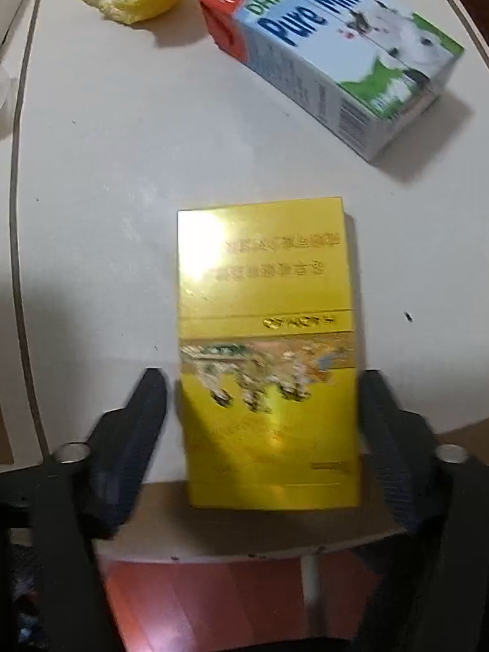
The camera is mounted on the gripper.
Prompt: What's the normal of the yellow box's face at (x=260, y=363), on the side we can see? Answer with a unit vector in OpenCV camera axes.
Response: (-0.18, -0.04, -0.98)

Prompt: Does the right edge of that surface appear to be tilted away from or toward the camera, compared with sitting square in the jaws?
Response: Toward

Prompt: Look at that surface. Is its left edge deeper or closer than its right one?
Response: Deeper

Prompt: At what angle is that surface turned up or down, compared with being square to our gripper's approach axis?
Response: Up by 24 degrees

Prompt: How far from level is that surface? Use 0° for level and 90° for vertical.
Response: 2 degrees

